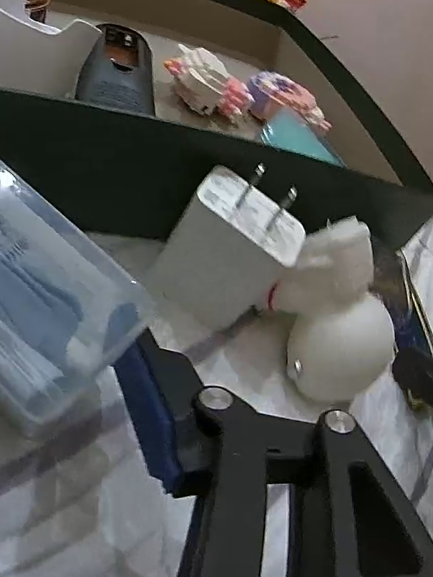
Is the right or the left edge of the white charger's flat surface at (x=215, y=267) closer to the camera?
the right edge
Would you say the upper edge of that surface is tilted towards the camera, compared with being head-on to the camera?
yes
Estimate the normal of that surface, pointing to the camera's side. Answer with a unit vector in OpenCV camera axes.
x=-0.35, y=0.64, z=-0.68
